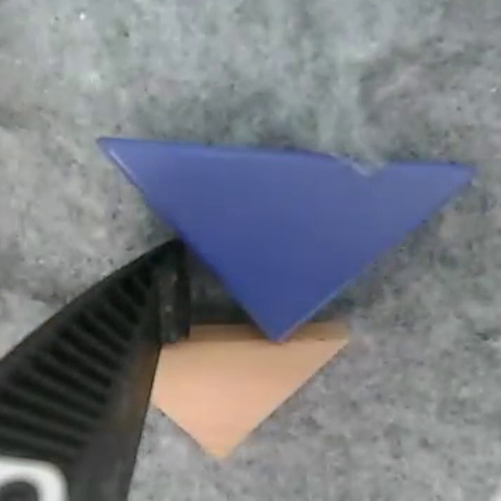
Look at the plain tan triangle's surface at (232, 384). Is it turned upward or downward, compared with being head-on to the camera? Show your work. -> Normal (right, down, forward): (0.02, 0.30, -0.95)
Result: down
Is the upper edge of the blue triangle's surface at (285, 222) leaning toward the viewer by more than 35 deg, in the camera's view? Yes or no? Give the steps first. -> Normal (right, down, forward): (0.02, 0.27, -0.96)
Result: no
